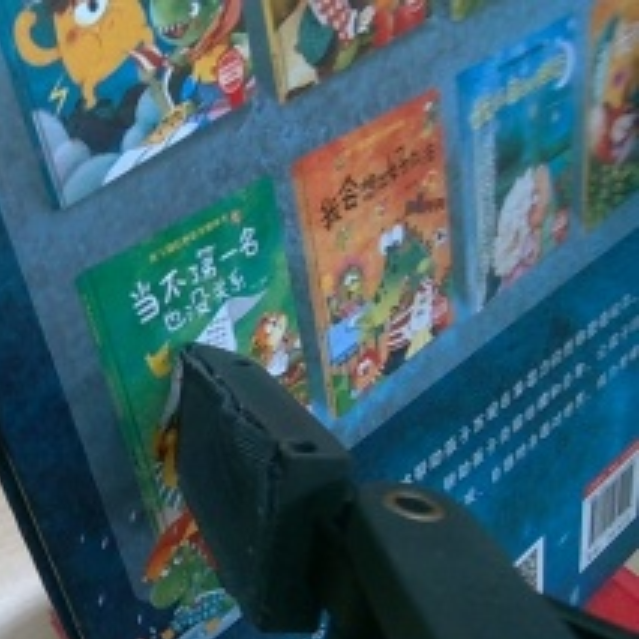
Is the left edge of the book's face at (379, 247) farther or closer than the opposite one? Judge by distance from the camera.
Closer.
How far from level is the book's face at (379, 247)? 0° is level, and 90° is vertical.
53°.
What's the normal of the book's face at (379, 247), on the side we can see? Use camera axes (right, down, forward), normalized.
x=0.76, y=0.14, z=-0.64
